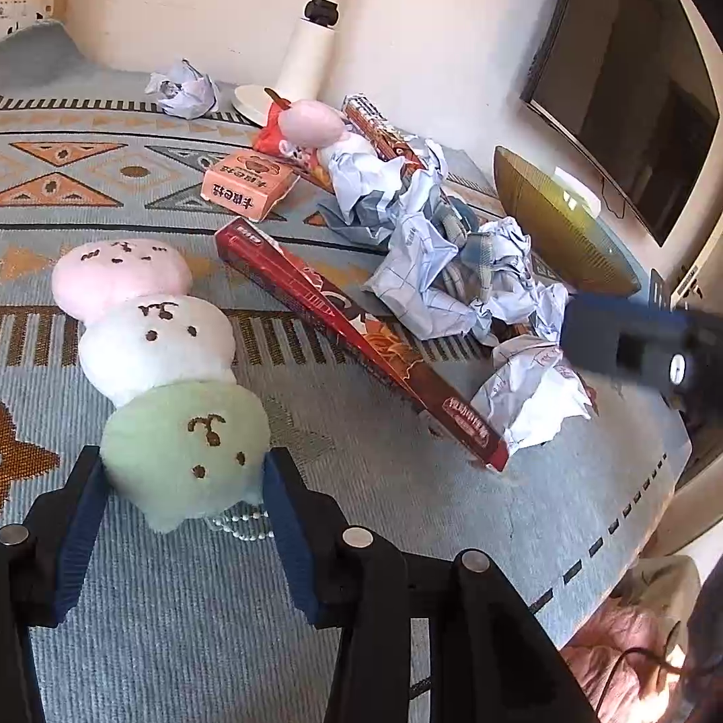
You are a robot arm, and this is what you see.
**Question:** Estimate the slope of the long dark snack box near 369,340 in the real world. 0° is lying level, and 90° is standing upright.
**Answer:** 6°

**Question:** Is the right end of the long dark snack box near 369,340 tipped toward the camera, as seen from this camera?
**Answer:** Yes

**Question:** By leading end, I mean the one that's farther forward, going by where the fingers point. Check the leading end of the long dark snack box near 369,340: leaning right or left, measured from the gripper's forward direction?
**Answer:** Left

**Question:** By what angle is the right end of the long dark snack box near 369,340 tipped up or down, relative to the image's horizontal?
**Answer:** Down by 39°

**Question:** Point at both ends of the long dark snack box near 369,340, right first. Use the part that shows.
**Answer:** 506,464 and 218,229

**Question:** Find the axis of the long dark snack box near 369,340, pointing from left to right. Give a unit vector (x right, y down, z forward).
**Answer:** (0.77, 0.62, -0.15)

